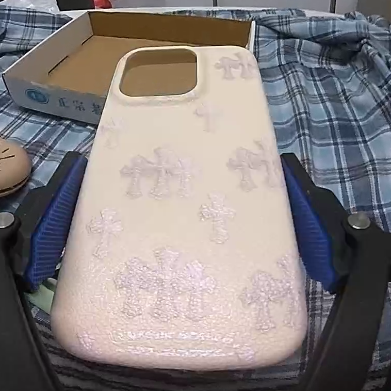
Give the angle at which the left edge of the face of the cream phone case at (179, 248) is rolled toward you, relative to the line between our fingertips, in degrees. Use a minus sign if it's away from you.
-2

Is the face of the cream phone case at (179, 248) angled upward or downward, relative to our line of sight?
up

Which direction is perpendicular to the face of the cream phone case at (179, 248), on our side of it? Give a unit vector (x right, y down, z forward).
[0.01, -0.59, -0.81]

